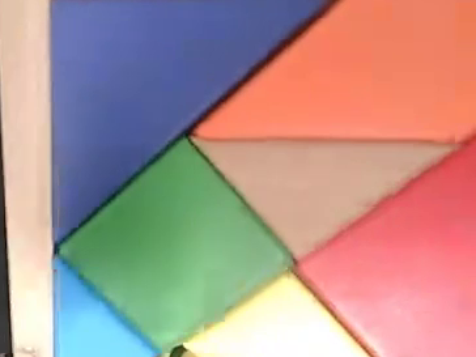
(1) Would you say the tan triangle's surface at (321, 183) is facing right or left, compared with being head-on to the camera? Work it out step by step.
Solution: Normal (right, down, forward): (0.14, 0.28, -0.95)
Result: Right.
